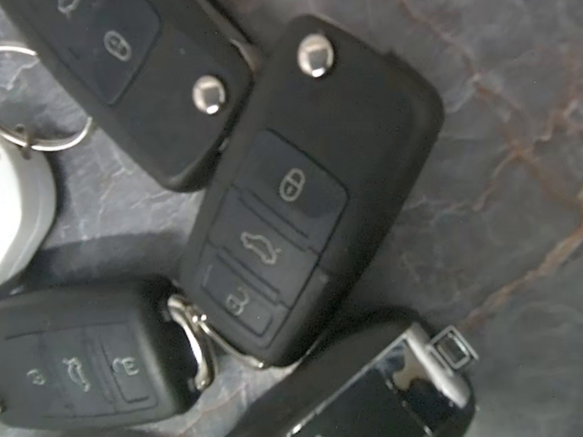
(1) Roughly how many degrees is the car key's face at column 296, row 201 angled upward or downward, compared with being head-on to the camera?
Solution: 15° downward.
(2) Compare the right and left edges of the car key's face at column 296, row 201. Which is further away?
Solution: The left edge.
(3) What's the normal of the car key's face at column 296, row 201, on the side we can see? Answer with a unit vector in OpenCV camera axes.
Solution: x=-0.49, y=0.25, z=-0.83
